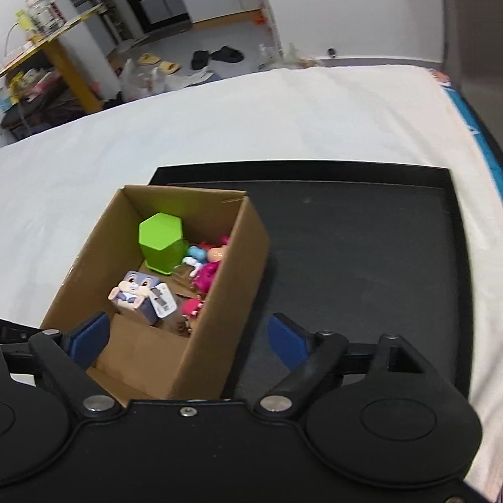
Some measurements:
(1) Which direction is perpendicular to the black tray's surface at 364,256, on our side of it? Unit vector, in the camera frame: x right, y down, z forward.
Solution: [-0.19, -0.50, -0.85]
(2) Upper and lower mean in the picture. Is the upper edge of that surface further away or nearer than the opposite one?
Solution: Further away.
